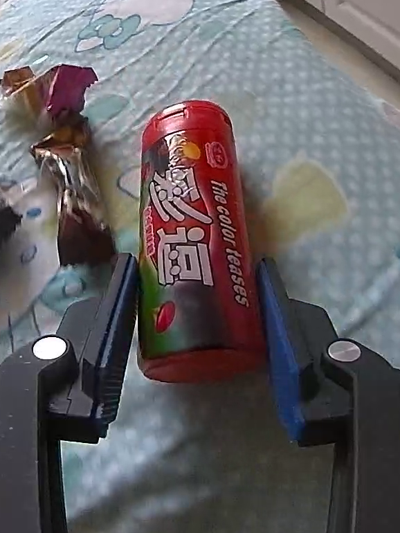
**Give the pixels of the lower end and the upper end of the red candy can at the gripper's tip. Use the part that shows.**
<205, 381> and <185, 101>

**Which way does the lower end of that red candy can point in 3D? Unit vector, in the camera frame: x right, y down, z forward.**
(0.07, 0.89, -0.45)

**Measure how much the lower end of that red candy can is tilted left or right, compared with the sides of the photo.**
right by 4°

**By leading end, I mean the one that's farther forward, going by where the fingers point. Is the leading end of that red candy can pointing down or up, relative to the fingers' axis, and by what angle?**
up by 35°

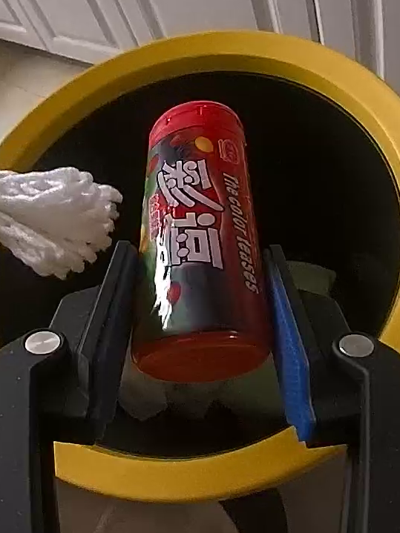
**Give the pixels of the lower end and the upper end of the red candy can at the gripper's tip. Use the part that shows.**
<200, 382> and <199, 101>

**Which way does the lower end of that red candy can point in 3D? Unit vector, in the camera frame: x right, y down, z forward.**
(0.00, 0.85, -0.53)

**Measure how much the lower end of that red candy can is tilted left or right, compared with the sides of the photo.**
0°

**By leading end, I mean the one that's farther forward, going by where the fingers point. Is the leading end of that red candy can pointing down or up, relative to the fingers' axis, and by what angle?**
up by 28°

